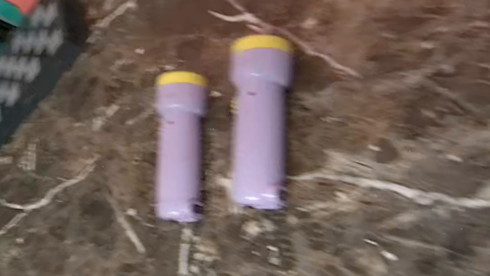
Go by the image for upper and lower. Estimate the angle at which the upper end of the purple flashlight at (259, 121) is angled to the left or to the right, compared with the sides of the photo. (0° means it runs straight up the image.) 0°
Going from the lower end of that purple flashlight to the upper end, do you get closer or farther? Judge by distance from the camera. farther
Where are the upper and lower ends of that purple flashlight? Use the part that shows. (259, 34) and (259, 209)
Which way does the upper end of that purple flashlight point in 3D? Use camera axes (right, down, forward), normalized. [0.01, -0.99, 0.17]
